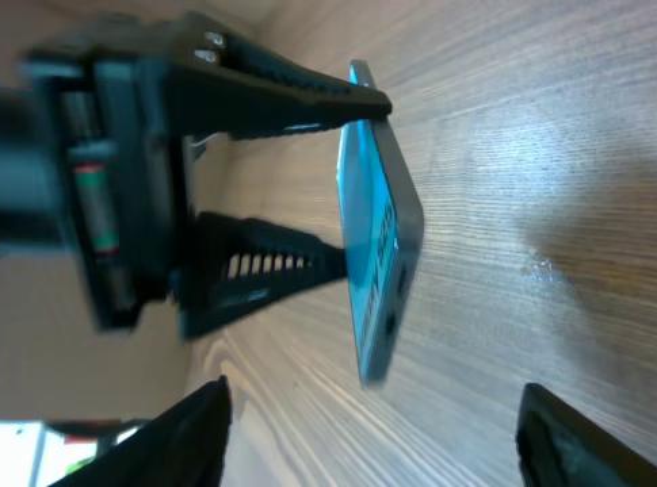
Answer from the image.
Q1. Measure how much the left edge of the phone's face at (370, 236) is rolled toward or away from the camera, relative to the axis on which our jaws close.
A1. away from the camera by 78 deg

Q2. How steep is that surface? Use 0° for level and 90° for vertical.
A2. 24 deg

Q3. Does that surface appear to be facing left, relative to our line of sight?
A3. yes

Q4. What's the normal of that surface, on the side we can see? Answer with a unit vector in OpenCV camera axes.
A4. x=-0.99, y=-0.03, z=-0.10

